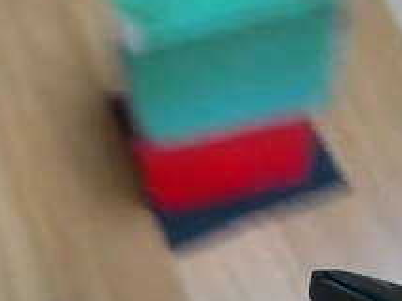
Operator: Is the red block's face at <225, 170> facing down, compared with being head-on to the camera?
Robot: yes
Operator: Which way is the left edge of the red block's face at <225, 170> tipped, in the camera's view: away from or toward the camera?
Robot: toward
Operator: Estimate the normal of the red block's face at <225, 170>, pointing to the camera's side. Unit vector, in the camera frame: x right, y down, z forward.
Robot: x=0.21, y=0.86, z=-0.46
